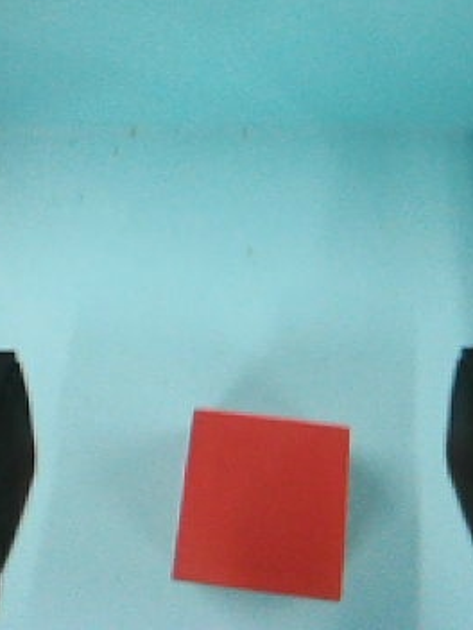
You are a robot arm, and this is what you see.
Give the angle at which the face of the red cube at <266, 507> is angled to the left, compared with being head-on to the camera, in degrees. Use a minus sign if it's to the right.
-3
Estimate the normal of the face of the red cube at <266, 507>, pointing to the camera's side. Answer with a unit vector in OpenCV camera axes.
x=0.03, y=-0.30, z=-0.95
